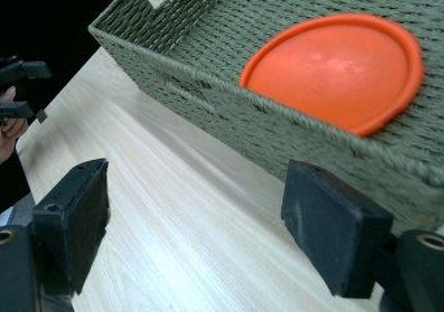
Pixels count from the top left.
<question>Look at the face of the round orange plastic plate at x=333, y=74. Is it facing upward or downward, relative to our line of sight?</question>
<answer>Up.</answer>
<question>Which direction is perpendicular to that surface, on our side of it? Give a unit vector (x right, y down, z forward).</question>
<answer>x=-0.34, y=-0.41, z=-0.84</answer>
